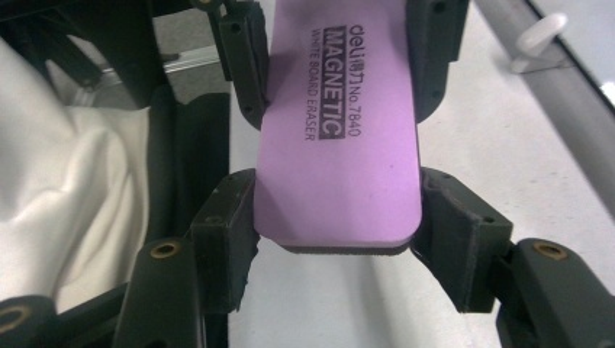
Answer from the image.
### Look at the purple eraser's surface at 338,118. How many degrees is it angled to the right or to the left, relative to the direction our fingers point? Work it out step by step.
Normal (right, down, forward): [-0.19, -0.33, -0.92]
Fingers: [-0.01, -0.31, 0.95]
Result: left by 14°

